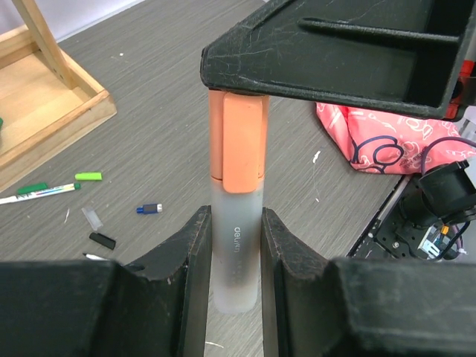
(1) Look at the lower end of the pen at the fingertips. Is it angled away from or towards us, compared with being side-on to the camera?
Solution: away
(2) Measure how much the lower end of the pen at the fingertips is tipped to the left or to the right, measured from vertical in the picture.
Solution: 3° left
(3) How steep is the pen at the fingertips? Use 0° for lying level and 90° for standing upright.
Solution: 50°
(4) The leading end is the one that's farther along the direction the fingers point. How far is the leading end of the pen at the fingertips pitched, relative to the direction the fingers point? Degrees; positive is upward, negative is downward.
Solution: 64
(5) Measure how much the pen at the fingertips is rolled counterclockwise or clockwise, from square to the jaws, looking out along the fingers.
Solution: 2° CW
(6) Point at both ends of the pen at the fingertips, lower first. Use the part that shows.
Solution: 232,313 and 243,91
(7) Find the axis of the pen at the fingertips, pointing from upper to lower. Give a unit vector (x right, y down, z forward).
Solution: x=-0.04, y=0.91, z=0.42
